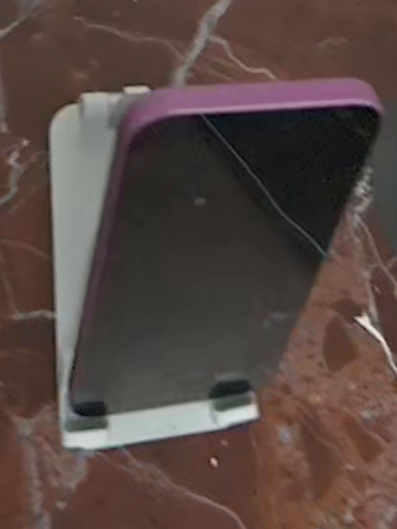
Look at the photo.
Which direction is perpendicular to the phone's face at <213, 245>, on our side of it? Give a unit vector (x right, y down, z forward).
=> x=0.20, y=0.86, z=-0.47
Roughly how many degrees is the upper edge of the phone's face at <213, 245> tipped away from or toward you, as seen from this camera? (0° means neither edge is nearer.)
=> Toward me by 61°
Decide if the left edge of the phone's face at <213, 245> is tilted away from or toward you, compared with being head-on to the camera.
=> Toward me
